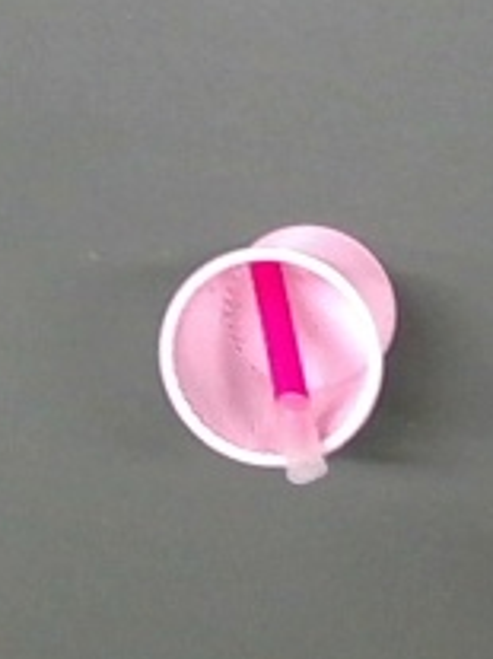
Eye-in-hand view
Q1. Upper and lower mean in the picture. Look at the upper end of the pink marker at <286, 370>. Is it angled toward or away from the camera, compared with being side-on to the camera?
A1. Away.

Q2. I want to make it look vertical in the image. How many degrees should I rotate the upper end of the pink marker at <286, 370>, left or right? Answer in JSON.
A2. {"turn": "right", "degrees": 11}

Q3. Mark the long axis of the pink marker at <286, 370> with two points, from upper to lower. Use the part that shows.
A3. <265, 260> and <308, 482>

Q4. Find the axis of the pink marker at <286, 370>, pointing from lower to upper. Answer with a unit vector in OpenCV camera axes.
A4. x=-0.13, y=-0.74, z=0.66

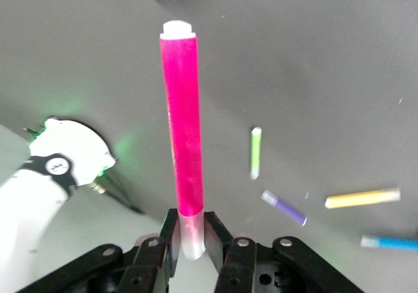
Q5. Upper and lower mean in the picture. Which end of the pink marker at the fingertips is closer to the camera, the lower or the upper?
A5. The upper end.

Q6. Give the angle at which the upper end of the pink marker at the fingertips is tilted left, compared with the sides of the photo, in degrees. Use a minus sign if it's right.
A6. 4

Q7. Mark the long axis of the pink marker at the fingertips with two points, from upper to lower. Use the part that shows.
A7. <177, 21> and <194, 259>

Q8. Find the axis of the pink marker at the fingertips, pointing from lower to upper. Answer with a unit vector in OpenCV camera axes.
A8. x=-0.02, y=-0.88, z=-0.48

